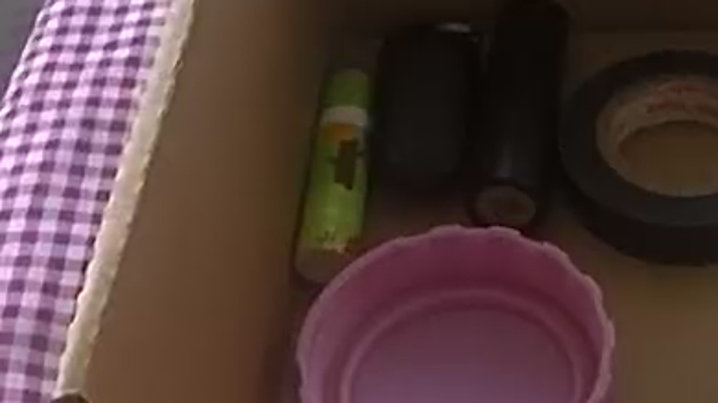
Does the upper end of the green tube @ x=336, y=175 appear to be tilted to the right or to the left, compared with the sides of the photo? to the right
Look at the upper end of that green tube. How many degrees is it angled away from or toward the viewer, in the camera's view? 39° away from the viewer
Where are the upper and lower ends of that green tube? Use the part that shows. x=352, y=66 and x=321, y=284
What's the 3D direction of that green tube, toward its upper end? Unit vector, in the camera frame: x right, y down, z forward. [0.10, -0.78, 0.62]
